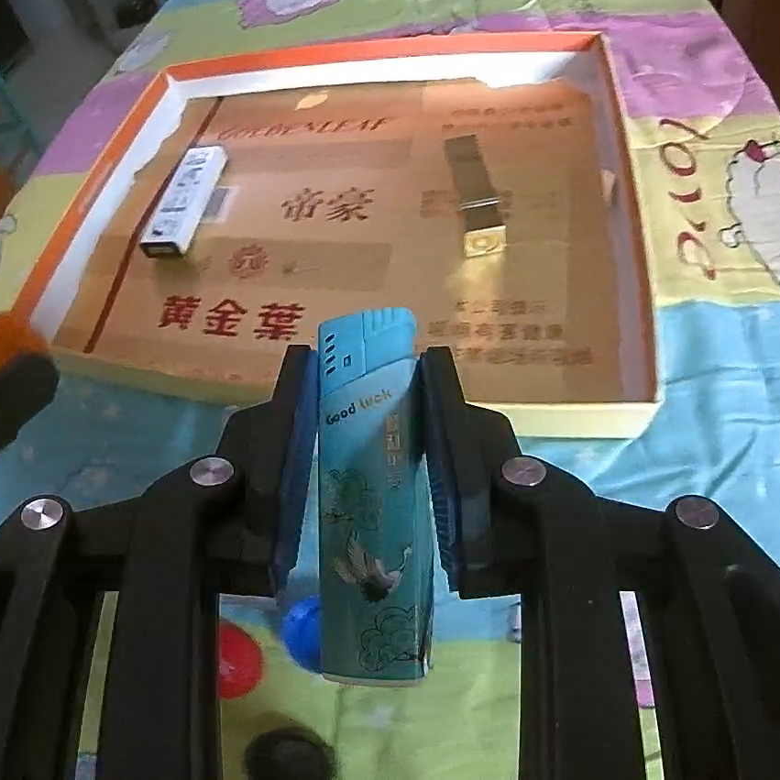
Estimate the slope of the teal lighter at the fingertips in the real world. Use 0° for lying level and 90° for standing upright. 15°
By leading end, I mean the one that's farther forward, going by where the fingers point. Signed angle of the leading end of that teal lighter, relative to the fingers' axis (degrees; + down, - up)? -48
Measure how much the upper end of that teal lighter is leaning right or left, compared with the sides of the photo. 3° left
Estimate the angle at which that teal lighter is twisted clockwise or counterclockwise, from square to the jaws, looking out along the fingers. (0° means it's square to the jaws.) 4° counterclockwise
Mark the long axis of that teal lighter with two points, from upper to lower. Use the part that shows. 364,309 and 383,684
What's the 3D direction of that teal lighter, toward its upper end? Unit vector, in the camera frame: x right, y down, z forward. (-0.06, -0.98, 0.17)
